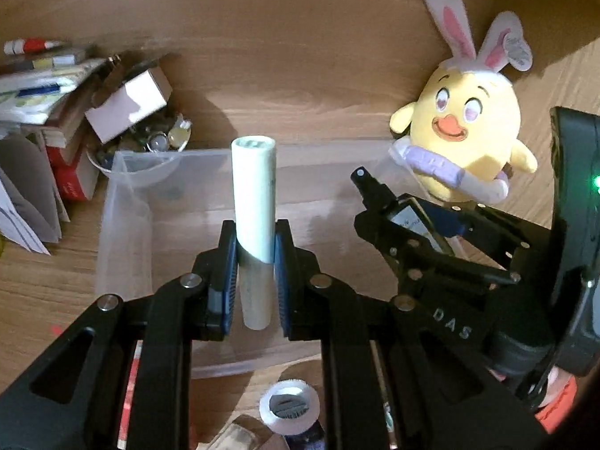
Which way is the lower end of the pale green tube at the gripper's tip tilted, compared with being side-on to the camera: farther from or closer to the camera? Farther.
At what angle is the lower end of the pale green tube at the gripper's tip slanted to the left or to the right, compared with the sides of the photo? 1° right.
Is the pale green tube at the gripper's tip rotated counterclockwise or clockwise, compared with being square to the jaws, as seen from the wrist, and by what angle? 1° CCW.
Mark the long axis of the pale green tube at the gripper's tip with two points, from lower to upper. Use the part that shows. [257, 329] and [255, 136]
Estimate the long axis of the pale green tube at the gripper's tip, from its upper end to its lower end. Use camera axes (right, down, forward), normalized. (-0.05, 0.87, 0.49)
